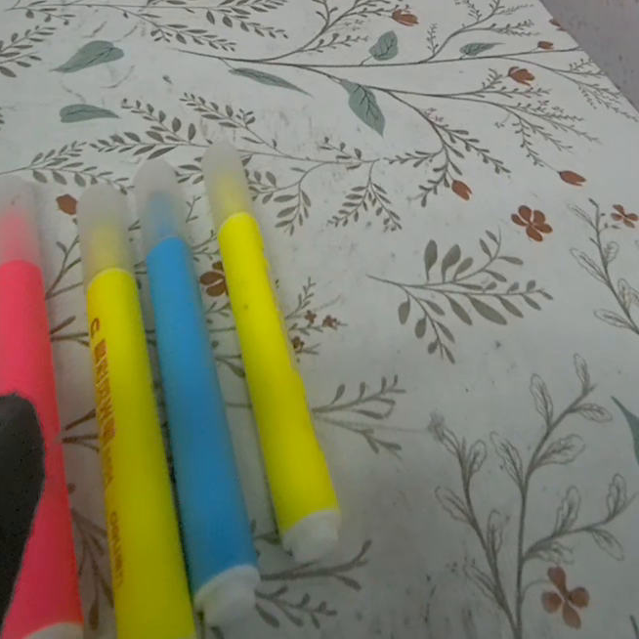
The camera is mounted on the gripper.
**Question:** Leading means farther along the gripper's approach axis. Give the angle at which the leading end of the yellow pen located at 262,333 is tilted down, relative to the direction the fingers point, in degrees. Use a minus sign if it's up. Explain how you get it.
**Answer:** Ends: upper 217,143; lower 317,559
Axis, lower to upper (right, down, forward): [-0.29, -0.79, 0.54]
Fingers: [0.04, -0.73, 0.68]
Result: -10

